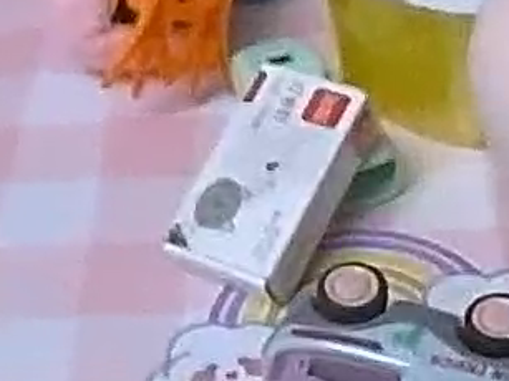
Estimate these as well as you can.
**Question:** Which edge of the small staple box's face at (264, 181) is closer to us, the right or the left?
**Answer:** the right edge

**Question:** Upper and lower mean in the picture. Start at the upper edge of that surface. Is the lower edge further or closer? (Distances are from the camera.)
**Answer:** closer

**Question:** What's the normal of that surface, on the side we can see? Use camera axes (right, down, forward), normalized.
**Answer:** (-0.28, -0.48, -0.83)

